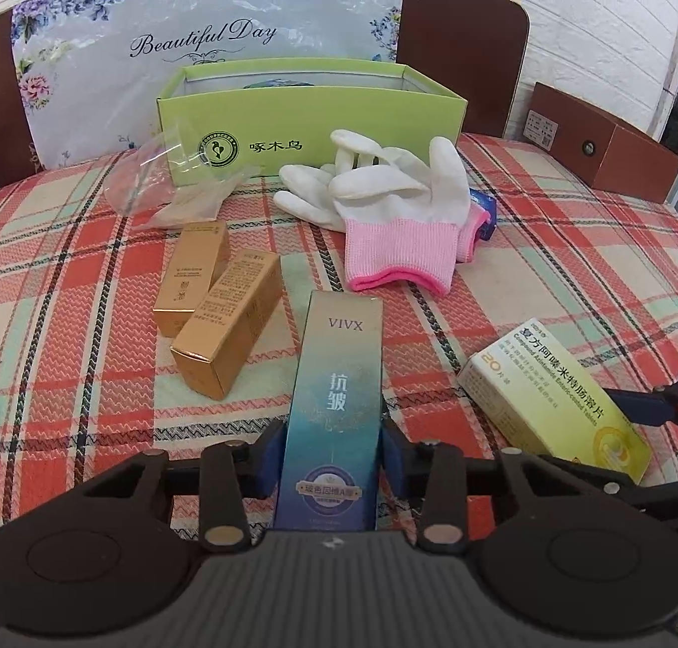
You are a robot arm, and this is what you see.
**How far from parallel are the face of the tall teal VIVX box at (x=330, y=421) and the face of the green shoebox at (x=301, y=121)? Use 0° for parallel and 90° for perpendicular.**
87 degrees

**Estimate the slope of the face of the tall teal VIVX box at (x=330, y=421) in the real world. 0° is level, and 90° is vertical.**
3 degrees

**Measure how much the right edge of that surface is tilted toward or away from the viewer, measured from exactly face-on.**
2 degrees away

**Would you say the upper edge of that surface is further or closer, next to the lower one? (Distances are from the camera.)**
further

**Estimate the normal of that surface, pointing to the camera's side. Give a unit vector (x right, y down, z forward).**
x=0.06, y=-0.65, z=-0.76

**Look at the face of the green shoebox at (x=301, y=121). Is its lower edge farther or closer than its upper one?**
farther

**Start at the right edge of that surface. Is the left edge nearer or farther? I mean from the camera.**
nearer

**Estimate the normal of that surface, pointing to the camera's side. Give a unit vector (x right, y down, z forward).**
x=0.22, y=0.78, z=-0.59

